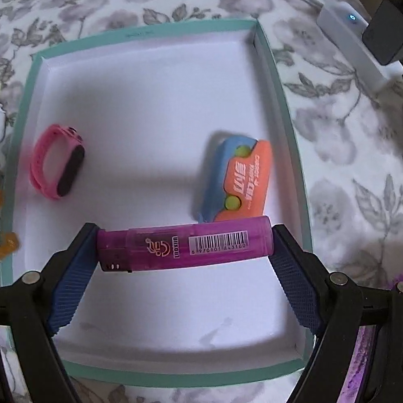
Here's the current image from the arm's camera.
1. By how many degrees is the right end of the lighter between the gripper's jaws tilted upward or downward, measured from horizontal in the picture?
Up by 7 deg.
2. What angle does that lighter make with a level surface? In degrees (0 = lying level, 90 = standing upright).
5 deg.
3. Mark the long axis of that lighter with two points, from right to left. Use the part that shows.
[272, 233] and [95, 254]
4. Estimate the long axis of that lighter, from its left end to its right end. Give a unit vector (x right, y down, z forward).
[0.99, -0.12, 0.10]
